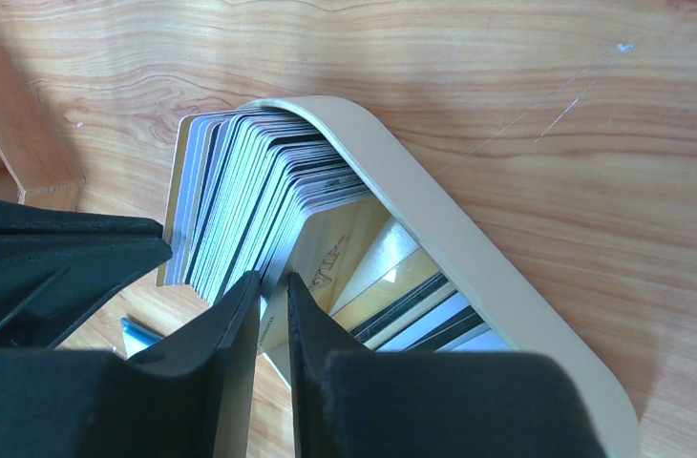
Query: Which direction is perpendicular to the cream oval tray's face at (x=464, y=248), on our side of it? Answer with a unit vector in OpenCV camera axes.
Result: x=0.62, y=-0.57, z=-0.54
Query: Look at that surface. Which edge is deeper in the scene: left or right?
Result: right
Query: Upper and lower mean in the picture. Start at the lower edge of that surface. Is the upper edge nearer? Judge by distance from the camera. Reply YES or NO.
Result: NO
